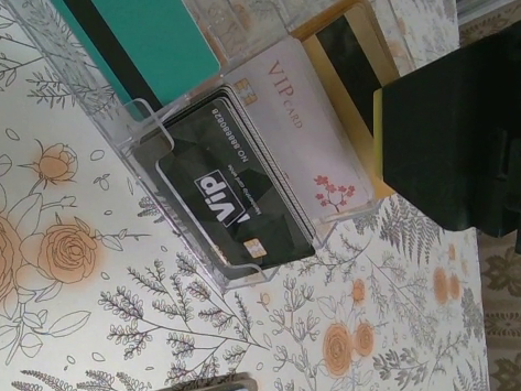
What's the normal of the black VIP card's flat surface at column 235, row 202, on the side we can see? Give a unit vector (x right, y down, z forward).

[-0.12, 0.46, -0.88]

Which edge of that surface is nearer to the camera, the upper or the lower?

Upper.

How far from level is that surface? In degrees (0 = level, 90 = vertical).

69 degrees.

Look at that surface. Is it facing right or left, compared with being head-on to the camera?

Left.

